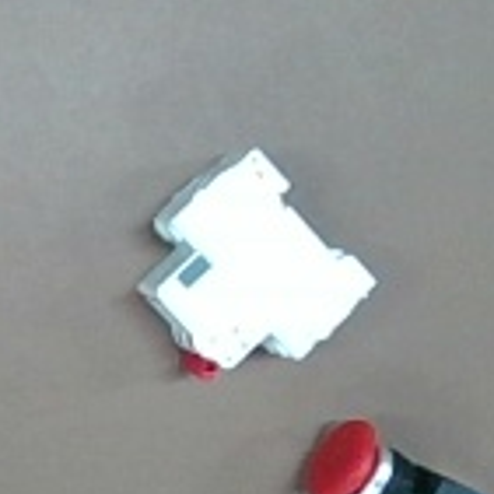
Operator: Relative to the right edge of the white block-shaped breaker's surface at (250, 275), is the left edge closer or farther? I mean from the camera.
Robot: Closer.
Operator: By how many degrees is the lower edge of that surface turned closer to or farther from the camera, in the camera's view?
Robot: Farther by 2 degrees.
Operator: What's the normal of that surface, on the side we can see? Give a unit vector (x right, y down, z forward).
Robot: (0.33, 0.02, -0.94)
